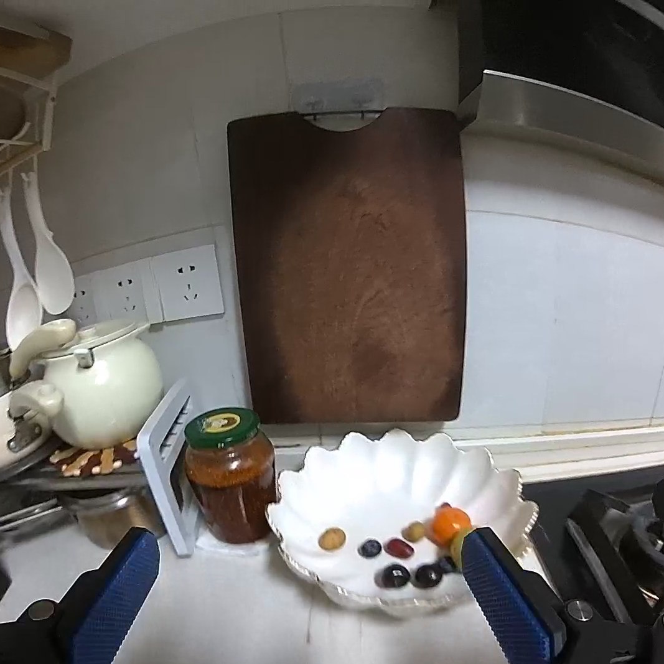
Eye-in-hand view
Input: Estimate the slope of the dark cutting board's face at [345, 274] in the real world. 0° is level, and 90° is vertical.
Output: 89°.
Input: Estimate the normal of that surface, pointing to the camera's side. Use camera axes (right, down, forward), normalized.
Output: x=-0.04, y=0.22, z=-0.97
